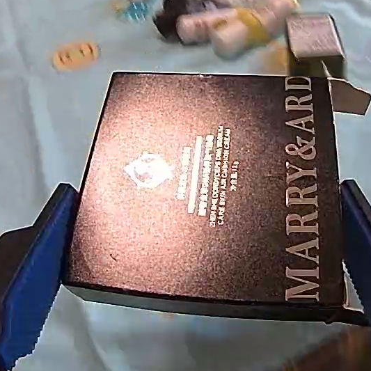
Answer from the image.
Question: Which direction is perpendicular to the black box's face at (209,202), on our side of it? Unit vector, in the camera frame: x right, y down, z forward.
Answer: [-0.11, -0.47, -0.88]

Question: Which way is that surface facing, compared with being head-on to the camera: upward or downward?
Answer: Upward.

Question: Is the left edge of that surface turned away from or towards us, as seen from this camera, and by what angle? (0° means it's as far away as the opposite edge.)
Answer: 4 deg away from us.

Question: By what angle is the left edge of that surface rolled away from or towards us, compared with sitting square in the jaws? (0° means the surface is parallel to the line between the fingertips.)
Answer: 5 deg away from us.

